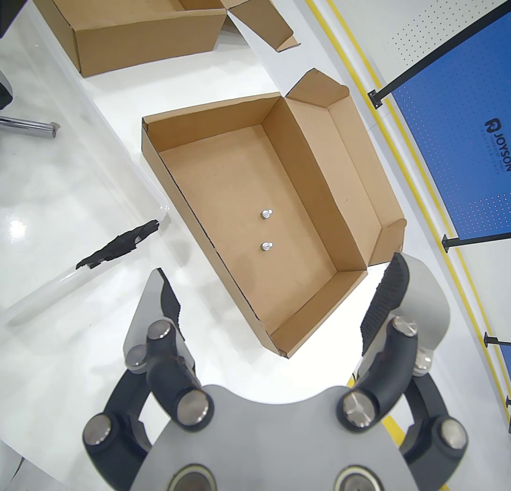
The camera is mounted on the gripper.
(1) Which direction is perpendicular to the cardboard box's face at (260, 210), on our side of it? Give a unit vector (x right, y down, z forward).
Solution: (0.42, -0.12, -0.90)
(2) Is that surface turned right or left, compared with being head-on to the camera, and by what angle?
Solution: 27 deg right
